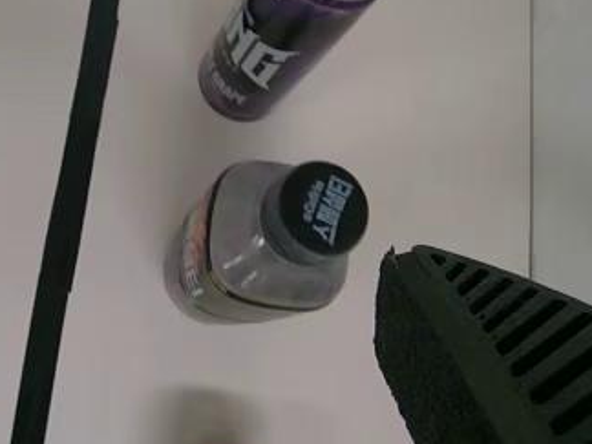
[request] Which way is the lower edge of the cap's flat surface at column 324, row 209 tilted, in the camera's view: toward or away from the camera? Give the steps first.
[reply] Normal (right, down, forward): (0.38, -0.25, -0.89)
Result: Toward the camera.
